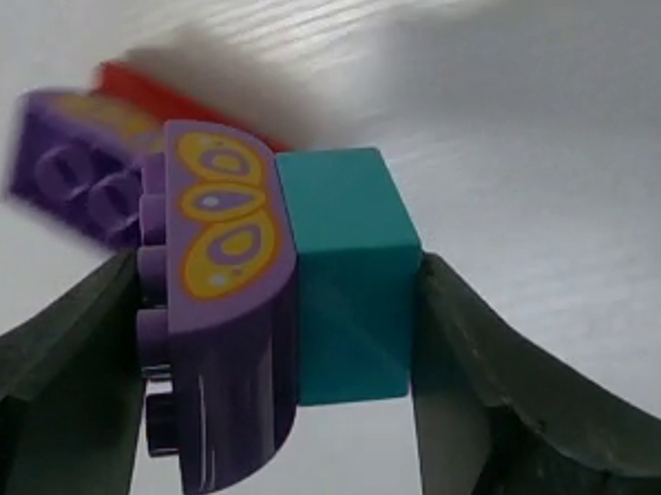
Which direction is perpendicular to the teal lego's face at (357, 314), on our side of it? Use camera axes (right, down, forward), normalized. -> [0.14, 0.48, -0.87]
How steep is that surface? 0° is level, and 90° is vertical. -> 28 deg
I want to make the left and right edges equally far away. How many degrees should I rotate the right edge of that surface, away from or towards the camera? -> turn it towards the camera by 11 deg
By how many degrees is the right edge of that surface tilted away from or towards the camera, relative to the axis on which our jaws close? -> away by 7 deg
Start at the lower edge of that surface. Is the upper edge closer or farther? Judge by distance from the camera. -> closer
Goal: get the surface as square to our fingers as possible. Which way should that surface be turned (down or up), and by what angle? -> turn it down by 26 deg
